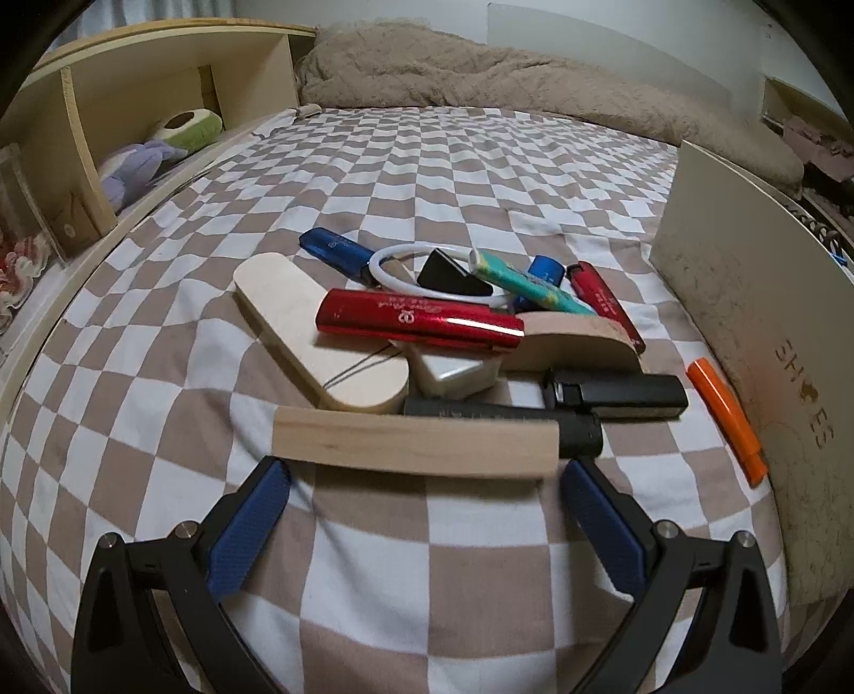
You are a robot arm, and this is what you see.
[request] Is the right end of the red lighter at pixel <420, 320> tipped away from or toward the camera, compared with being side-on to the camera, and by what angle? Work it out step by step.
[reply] Ends: right <523, 338>; left <317, 306>
Axis, left to right (right, down, forward): (0.98, 0.16, -0.07)
Result: toward by 7 degrees
